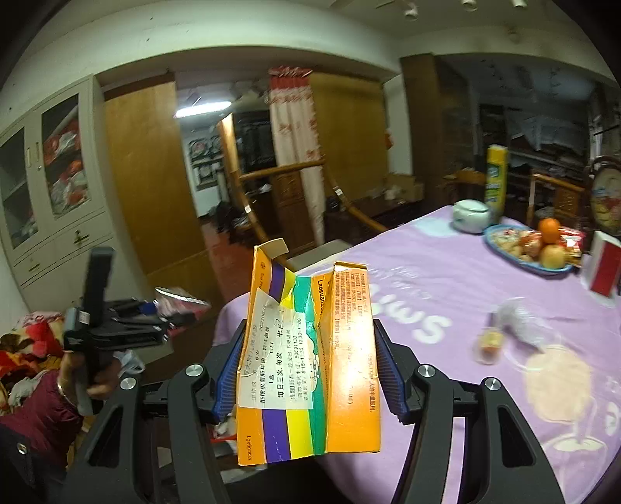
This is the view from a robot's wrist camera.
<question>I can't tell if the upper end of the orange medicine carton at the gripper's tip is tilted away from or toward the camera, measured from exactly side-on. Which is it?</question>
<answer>Away.</answer>
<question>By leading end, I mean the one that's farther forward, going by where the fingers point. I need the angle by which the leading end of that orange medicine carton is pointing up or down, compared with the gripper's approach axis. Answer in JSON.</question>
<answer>{"direction": "up", "degrees": 28}</answer>
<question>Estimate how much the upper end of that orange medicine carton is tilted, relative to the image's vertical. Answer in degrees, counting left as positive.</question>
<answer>4</answer>
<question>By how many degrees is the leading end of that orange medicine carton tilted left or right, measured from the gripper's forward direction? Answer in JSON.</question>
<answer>{"direction": "right", "degrees": 1}</answer>
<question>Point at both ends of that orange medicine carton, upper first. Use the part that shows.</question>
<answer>(342, 261) and (354, 453)</answer>
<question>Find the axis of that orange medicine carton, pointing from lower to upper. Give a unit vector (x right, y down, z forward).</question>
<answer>x=0.03, y=-0.64, z=0.77</answer>
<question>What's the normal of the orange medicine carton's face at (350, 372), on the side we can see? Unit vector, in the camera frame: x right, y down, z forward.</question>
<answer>x=0.07, y=-0.76, z=-0.65</answer>
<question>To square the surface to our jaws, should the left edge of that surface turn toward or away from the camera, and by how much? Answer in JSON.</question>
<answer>{"turn": "away", "degrees": 4}</answer>
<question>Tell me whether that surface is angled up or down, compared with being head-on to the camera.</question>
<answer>Up.</answer>
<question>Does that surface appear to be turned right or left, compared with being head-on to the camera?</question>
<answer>Right.</answer>
